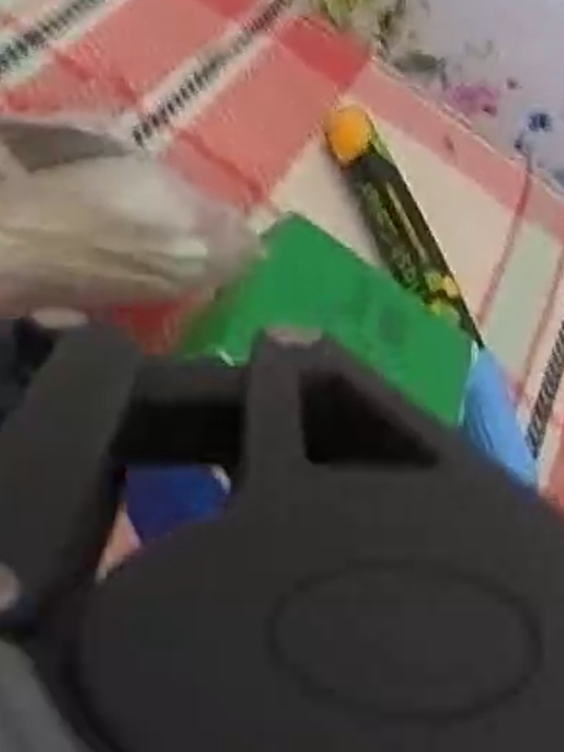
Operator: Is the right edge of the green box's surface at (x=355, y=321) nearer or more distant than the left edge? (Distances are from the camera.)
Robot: more distant
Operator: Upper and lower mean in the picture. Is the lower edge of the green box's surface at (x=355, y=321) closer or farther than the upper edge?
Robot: closer
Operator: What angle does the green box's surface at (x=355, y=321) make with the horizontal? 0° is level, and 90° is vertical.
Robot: 2 degrees
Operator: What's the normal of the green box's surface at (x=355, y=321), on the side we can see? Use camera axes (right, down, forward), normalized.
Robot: x=0.51, y=-0.57, z=-0.64
